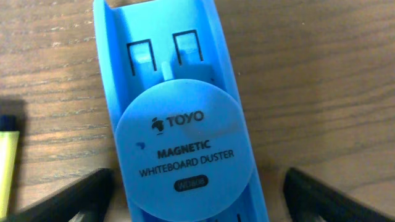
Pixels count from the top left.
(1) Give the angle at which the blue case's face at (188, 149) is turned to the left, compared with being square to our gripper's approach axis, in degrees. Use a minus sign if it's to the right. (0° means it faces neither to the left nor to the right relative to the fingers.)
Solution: -2
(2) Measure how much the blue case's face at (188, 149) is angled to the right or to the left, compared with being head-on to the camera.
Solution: 0 degrees
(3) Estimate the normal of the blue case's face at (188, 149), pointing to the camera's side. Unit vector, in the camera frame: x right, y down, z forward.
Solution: [0.04, -0.06, -1.00]
